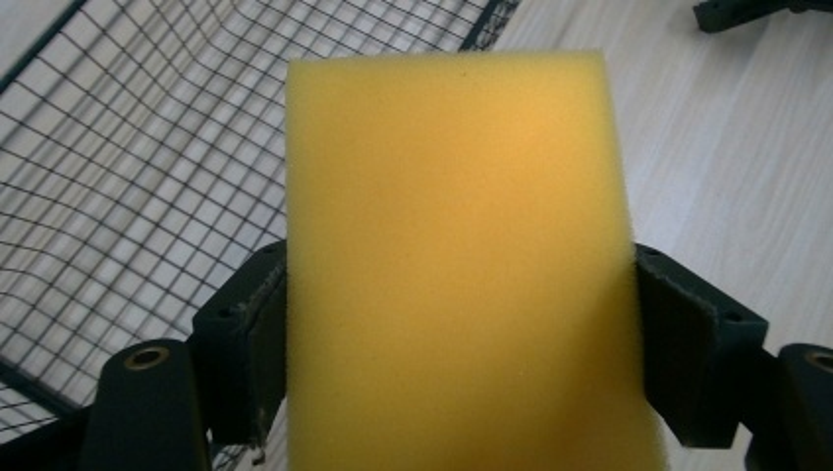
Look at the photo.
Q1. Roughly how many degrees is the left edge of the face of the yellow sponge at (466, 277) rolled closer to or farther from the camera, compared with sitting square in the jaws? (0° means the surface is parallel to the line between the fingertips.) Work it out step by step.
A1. Normal (right, down, forward): (0.04, -0.13, -0.99)
Line between the fingertips: (1.00, 0.00, 0.00)
Result: Closer by 3 deg

